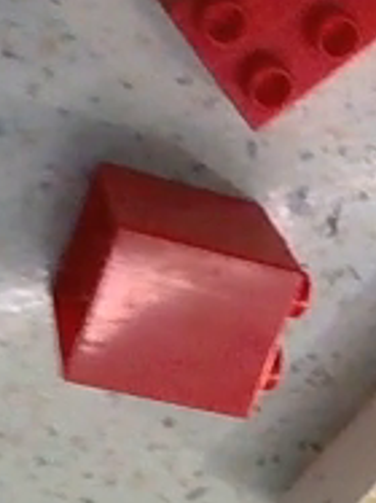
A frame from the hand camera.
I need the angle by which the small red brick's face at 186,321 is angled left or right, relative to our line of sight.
right by 13°
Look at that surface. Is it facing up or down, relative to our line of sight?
down
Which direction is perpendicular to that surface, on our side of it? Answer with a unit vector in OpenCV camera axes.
x=0.20, y=0.44, z=-0.88
